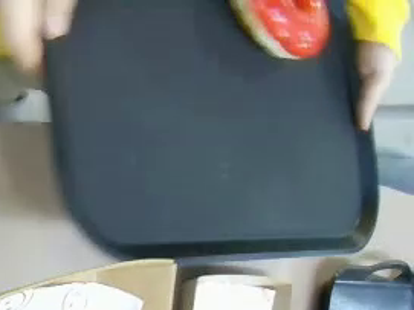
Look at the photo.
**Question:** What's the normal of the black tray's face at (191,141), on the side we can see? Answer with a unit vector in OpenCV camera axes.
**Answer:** (0.64, -0.01, -0.77)

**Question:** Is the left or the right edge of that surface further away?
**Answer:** right

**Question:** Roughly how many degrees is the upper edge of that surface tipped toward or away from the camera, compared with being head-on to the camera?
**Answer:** 2 degrees away

